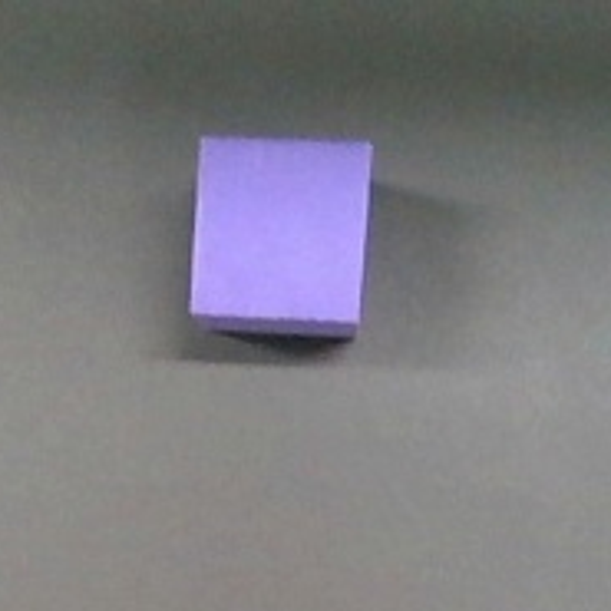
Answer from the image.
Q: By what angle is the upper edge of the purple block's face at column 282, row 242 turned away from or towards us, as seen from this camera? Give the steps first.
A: Normal (right, down, forward): [-0.04, -0.08, -1.00]
Result: 7 degrees away from us
